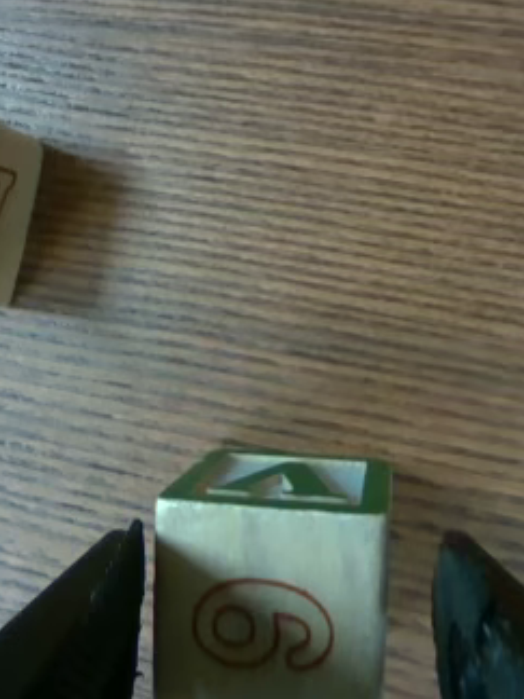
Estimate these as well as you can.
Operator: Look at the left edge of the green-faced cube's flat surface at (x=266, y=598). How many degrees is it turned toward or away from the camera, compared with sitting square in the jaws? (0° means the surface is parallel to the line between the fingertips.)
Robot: 2° away from the camera
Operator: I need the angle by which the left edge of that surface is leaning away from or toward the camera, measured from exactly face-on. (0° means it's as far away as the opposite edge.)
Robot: 4° away from the camera
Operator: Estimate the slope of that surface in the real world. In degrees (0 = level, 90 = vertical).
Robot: 7°
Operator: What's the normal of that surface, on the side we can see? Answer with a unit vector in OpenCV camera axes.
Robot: x=-0.08, y=0.04, z=-1.00
